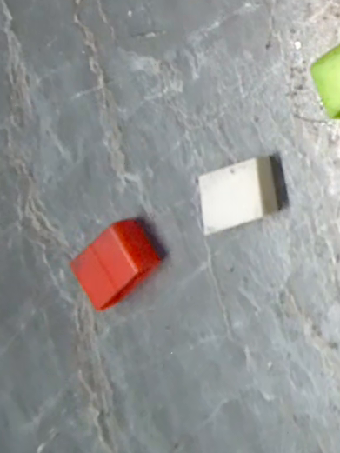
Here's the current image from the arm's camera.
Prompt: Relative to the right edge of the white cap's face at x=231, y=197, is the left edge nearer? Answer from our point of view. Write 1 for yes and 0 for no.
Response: 0

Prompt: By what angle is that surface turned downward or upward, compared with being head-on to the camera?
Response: 2° down.

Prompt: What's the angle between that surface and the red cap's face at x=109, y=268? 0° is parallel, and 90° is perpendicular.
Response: 5°.

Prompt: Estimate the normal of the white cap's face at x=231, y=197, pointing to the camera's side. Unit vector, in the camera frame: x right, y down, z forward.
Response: (-0.61, 0.05, -0.79)

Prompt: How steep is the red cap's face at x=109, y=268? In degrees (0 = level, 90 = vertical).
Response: 1°.

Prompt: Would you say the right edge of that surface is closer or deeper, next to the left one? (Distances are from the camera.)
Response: Closer.

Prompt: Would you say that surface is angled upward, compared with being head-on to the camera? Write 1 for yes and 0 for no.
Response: 0

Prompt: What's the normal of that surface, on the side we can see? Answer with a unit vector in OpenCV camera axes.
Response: (-0.62, 0.13, -0.78)

